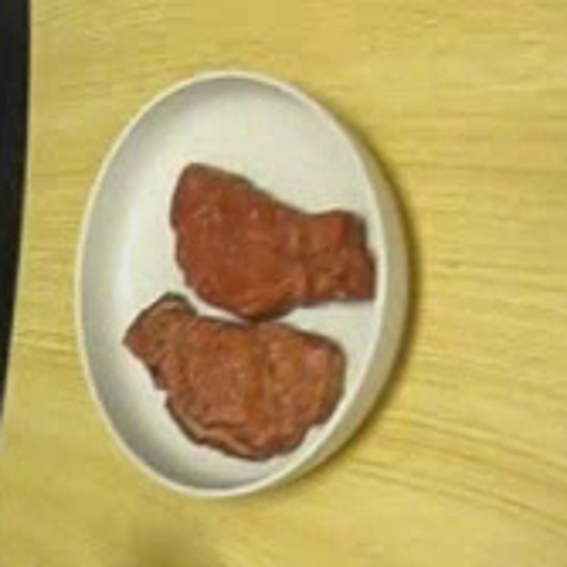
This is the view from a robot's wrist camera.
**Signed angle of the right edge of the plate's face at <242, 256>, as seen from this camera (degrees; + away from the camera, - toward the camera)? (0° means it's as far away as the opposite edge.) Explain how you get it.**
Normal (right, down, forward): x=-0.67, y=-0.14, z=-0.73
Result: -45

